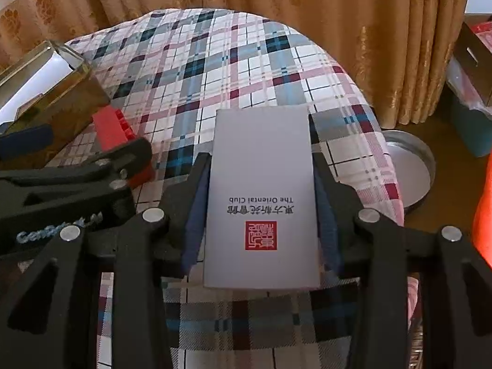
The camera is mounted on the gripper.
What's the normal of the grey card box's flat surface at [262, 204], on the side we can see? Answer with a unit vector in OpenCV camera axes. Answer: [-0.06, -0.31, -0.95]
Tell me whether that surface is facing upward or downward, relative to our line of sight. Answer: Upward
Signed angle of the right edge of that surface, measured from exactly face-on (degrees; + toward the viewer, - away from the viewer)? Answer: 1
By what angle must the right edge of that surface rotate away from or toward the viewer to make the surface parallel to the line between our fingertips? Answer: Turn it 2° away from the viewer
